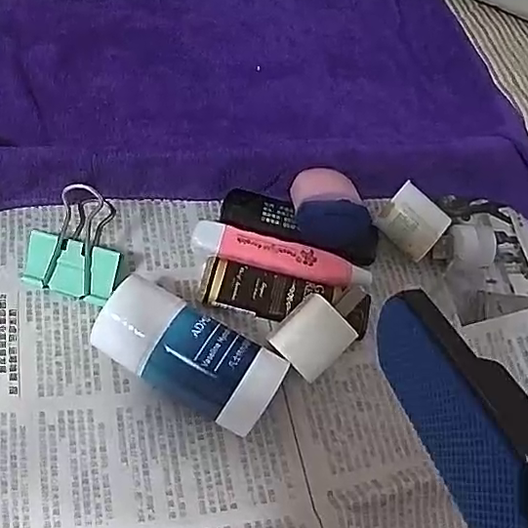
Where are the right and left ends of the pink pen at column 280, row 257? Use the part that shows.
column 368, row 280 and column 192, row 232
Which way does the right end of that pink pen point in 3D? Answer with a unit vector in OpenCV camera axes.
(0.96, 0.27, 0.11)
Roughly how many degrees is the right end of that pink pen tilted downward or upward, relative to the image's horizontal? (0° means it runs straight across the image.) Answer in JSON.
{"direction": "down", "degrees": 15}
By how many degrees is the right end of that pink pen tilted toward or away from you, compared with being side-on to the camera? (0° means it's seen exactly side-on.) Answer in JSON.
{"direction": "away", "degrees": 8}
